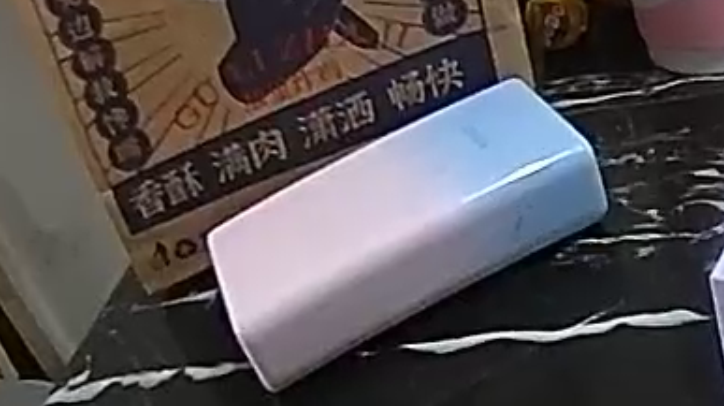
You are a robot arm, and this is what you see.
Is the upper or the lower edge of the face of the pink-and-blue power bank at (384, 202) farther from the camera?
the upper edge
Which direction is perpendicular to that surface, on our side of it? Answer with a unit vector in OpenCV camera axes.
x=-0.35, y=-0.78, z=-0.51
